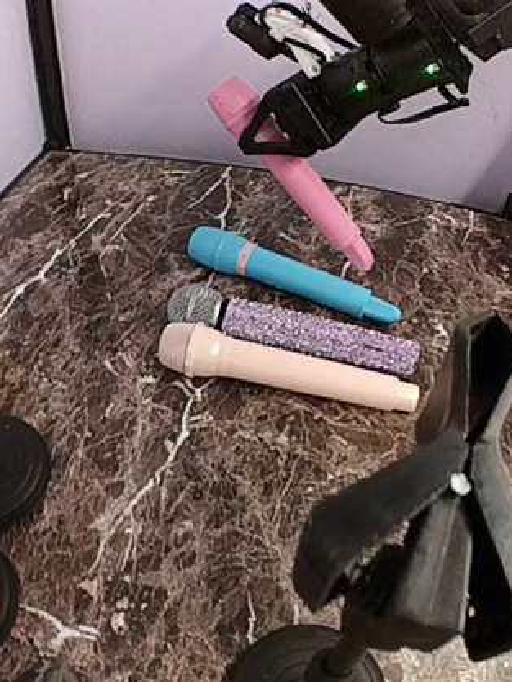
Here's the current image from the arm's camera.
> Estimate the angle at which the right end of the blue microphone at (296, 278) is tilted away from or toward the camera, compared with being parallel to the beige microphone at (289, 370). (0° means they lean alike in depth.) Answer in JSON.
{"direction": "toward", "degrees": 10}
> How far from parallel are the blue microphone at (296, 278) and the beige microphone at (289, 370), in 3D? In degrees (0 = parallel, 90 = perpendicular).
13 degrees.
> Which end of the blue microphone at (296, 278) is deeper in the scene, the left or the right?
Left.
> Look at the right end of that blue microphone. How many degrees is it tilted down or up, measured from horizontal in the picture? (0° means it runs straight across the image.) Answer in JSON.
{"direction": "down", "degrees": 20}
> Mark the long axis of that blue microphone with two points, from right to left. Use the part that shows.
(401, 318) and (190, 240)
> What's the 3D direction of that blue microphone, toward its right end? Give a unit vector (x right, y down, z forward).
[0.90, 0.36, -0.23]
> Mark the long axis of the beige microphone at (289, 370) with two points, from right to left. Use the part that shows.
(418, 399) and (159, 342)
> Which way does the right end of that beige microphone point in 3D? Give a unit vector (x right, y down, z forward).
[0.97, 0.21, -0.08]
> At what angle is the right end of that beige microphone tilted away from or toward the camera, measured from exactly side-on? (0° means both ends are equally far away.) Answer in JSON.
{"direction": "toward", "degrees": 1}
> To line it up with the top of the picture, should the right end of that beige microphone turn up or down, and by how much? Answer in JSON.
{"turn": "up", "degrees": 12}
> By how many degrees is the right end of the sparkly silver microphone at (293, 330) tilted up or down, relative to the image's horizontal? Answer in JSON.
{"direction": "down", "degrees": 14}
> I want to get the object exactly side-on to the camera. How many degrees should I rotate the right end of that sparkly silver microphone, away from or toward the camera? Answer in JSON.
{"turn": "away", "degrees": 4}
